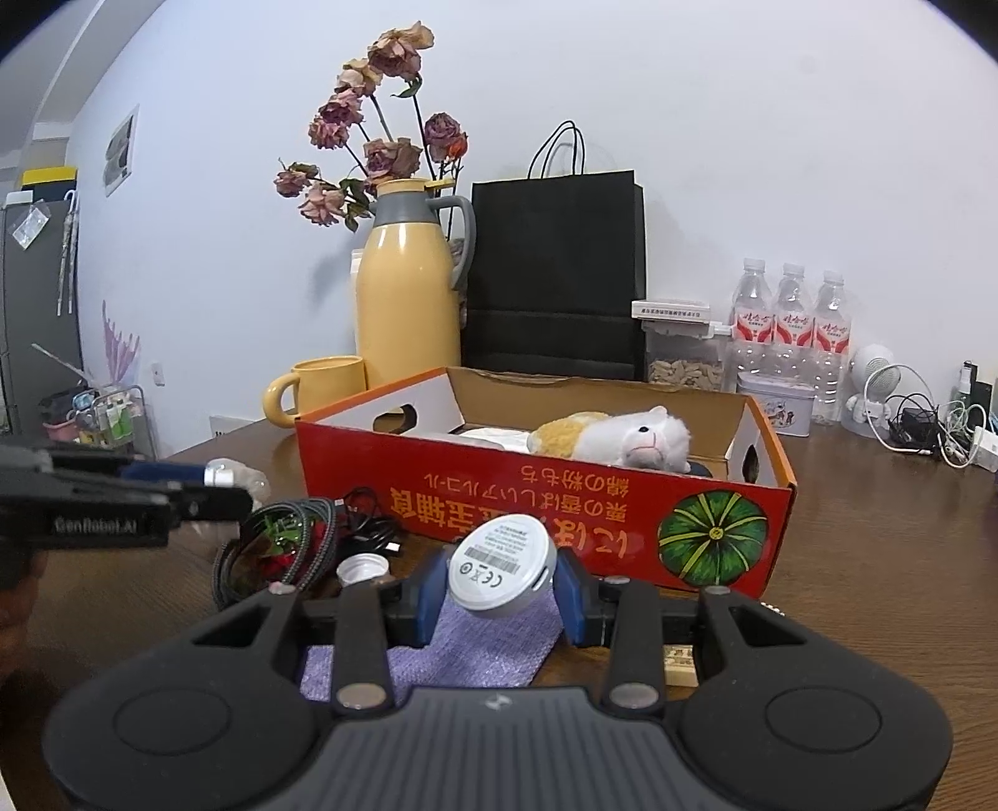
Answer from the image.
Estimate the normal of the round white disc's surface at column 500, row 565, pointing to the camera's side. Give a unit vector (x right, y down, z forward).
[-0.28, -0.82, -0.49]

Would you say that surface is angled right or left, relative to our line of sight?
left

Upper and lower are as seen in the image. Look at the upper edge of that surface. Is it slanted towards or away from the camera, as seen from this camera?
away

